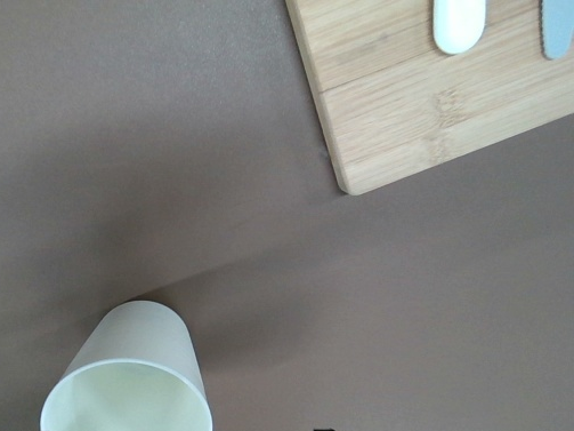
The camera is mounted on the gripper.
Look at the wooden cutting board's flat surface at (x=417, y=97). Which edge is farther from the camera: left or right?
The right edge.

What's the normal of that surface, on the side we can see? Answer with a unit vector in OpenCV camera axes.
x=0.20, y=0.24, z=-0.95

